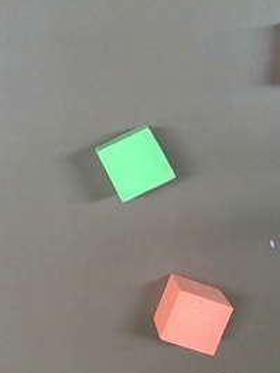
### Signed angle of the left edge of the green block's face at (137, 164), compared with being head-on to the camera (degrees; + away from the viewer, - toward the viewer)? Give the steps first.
Normal (right, down, forward): [0.11, 0.12, -0.99]
Result: -6

